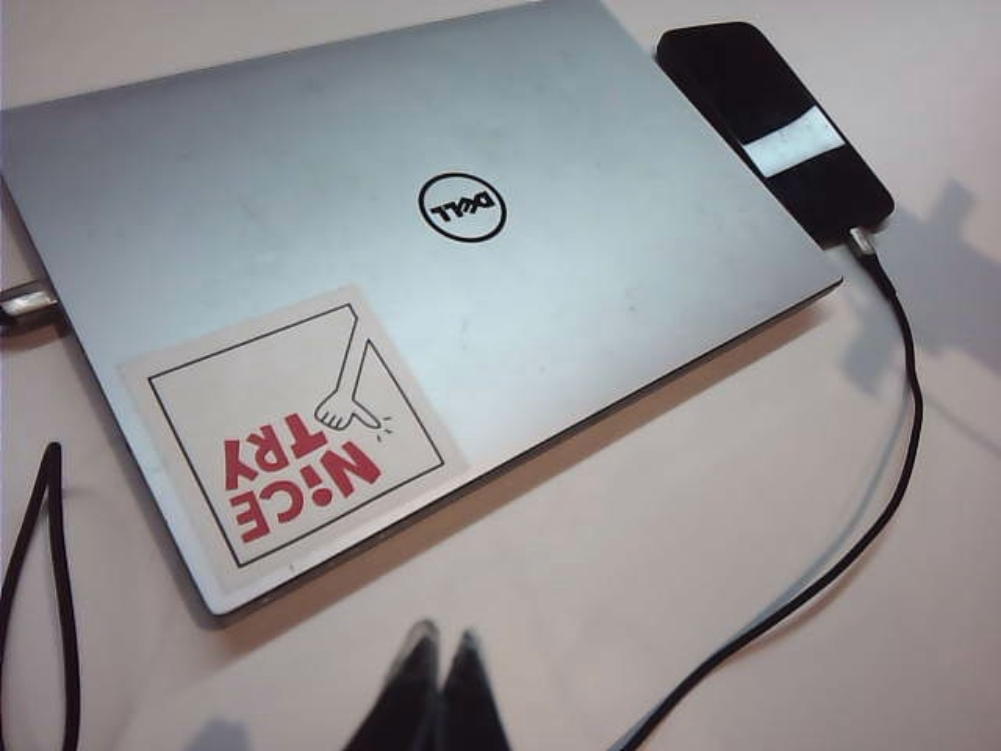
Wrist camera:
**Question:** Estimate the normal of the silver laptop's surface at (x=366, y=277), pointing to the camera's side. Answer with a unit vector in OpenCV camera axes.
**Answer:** x=0.22, y=-0.47, z=-0.85

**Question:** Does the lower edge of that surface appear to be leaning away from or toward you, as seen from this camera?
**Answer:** toward me

